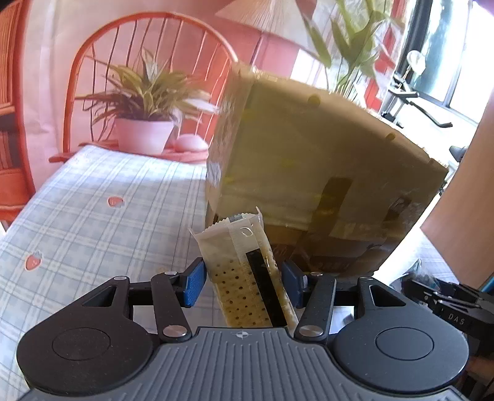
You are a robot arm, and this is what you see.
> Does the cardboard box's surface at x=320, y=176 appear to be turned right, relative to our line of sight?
yes
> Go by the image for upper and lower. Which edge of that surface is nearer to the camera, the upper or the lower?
upper
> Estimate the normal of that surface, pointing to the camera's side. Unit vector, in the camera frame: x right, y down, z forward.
x=0.10, y=0.59, z=-0.80
